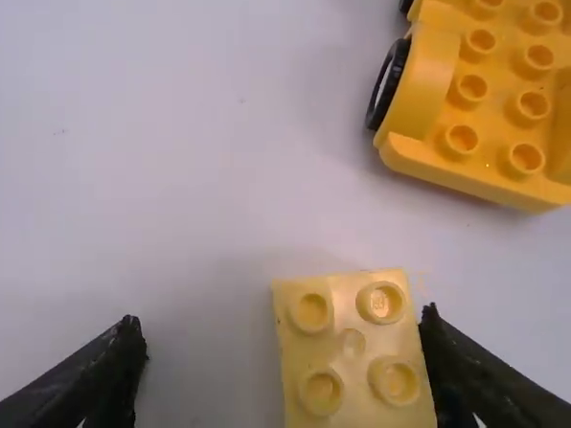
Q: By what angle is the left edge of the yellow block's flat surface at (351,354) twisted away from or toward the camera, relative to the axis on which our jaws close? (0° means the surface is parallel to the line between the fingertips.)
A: 3° toward the camera
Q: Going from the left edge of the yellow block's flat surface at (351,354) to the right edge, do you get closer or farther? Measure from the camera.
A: farther
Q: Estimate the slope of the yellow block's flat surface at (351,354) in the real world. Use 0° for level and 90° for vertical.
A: 2°
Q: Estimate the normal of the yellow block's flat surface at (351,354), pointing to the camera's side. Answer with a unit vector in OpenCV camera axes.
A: x=0.08, y=-0.24, z=-0.97
